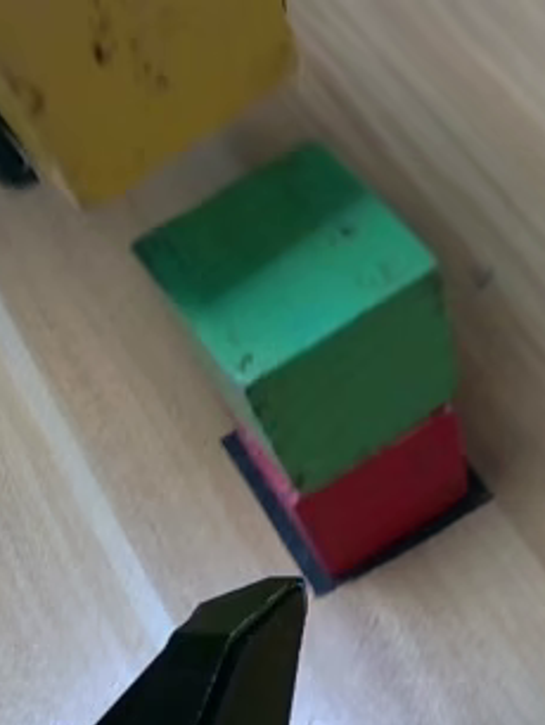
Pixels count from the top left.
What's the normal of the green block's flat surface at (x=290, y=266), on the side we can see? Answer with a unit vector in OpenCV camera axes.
(-0.25, -0.60, -0.76)
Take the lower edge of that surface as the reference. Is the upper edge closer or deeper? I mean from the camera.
Deeper
